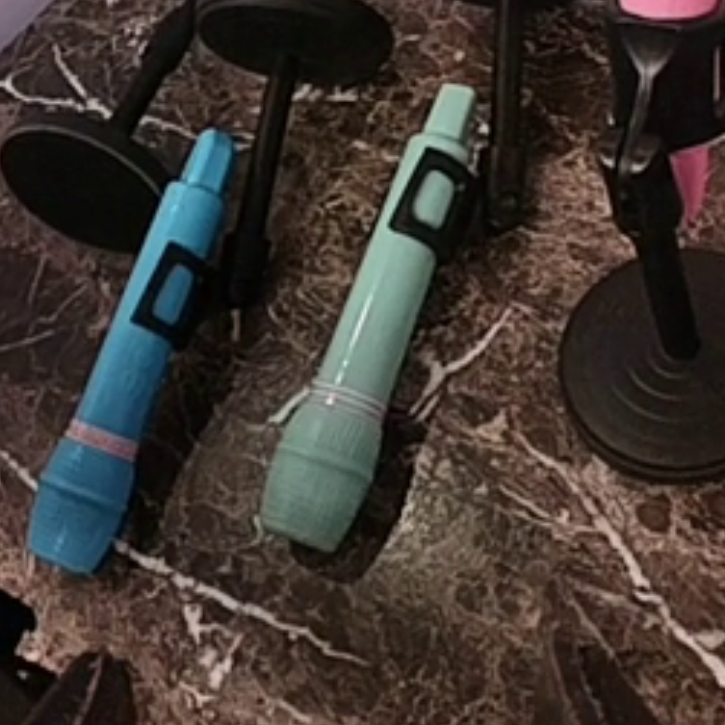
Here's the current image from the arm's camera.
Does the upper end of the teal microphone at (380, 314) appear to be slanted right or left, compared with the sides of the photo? Right
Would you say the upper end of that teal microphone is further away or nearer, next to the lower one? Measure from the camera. Further away
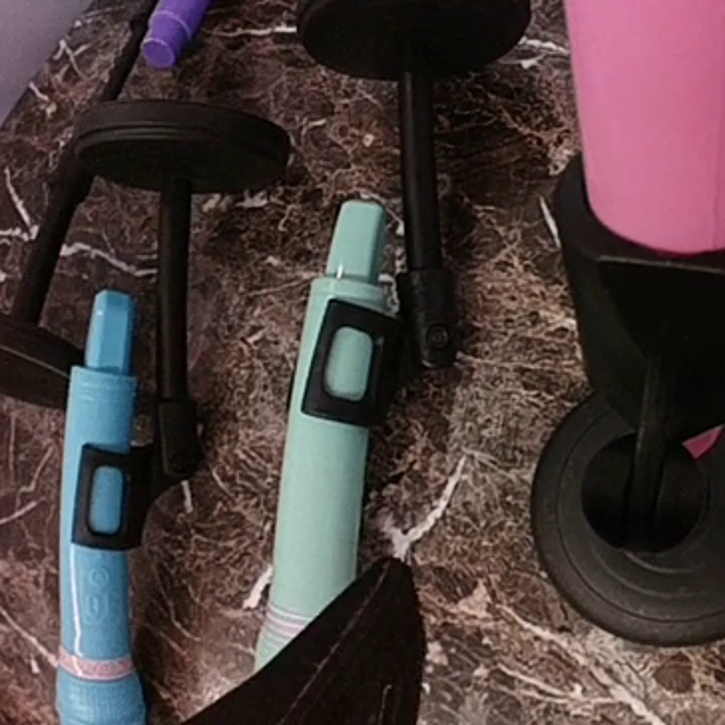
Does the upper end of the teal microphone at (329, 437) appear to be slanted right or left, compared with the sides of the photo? Right
